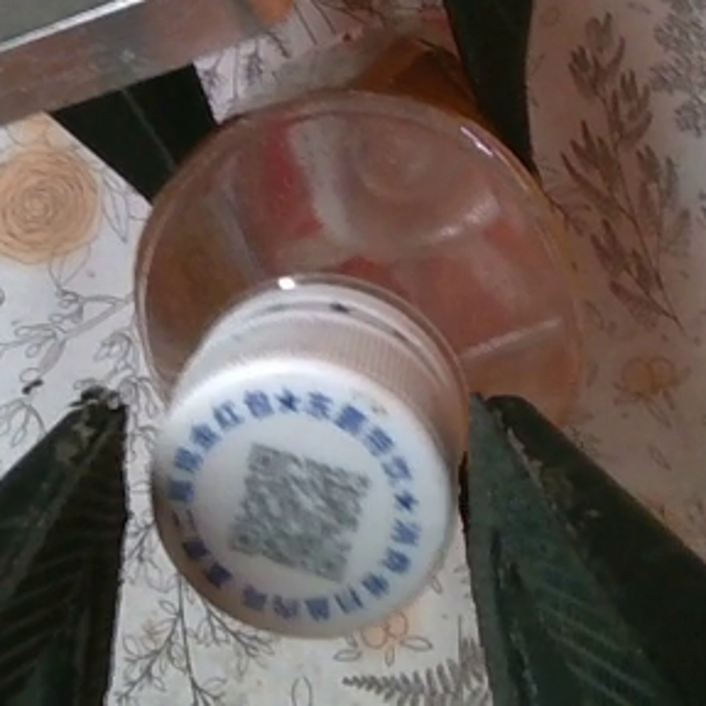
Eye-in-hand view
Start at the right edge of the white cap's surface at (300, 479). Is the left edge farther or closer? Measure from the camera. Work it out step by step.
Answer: Normal (right, down, forward): (-0.11, 0.48, -0.87)
Result: Farther.
